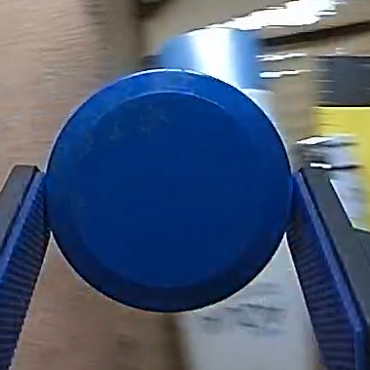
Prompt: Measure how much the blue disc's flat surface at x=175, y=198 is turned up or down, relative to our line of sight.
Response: 3 degrees down

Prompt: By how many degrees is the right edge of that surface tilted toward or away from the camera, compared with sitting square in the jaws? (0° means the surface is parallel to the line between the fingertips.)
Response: 3 degrees toward

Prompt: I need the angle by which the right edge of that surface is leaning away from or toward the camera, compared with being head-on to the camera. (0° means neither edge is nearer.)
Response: 2 degrees toward

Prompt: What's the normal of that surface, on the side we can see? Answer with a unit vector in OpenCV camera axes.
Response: x=-0.01, y=0.02, z=-1.00

